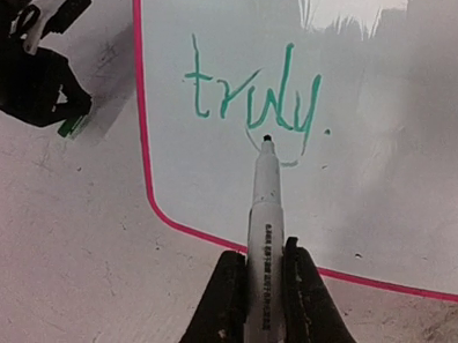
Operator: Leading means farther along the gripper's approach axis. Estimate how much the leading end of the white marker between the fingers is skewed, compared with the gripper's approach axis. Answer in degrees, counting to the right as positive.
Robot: 2
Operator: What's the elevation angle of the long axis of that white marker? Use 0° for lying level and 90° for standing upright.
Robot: 27°
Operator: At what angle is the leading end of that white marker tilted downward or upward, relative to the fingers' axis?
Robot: 4° downward
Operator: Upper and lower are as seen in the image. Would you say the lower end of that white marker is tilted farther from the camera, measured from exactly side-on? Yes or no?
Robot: no
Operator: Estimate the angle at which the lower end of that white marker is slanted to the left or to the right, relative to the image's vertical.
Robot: 2° to the left
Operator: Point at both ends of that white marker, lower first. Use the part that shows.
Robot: [262, 342] and [268, 135]
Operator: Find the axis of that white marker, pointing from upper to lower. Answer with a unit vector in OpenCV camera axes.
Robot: [-0.10, 0.61, -0.78]
